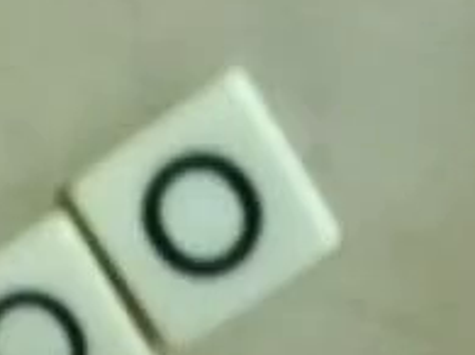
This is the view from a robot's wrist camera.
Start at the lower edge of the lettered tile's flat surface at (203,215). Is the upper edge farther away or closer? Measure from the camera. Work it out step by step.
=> Normal (right, down, forward): [0.04, 0.20, -0.98]
Result: closer
